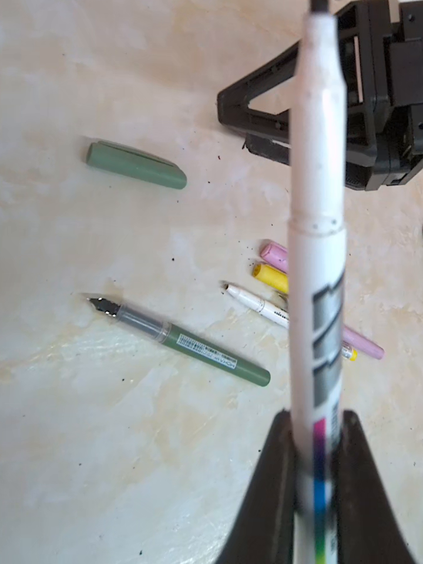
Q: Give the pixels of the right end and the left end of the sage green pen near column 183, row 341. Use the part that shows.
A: column 269, row 381 and column 90, row 298
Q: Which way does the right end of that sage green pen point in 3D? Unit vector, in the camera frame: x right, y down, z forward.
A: [0.82, 0.45, 0.36]
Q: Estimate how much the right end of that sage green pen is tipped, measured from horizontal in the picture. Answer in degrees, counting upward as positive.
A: -25
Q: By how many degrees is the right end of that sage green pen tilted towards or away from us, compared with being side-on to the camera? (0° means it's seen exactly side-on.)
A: away by 22 deg
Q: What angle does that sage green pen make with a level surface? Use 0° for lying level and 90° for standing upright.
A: 1 deg
